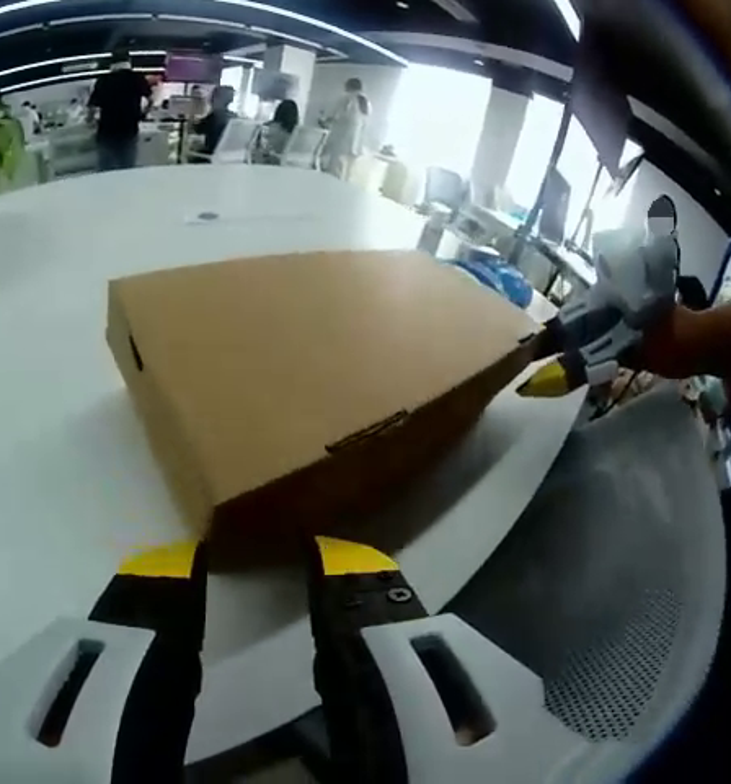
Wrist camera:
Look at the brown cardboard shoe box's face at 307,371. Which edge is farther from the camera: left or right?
the right edge
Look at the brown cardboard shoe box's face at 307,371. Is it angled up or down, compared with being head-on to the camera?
up
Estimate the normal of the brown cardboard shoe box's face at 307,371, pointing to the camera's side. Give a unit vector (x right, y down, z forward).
(0.32, -0.69, -0.65)
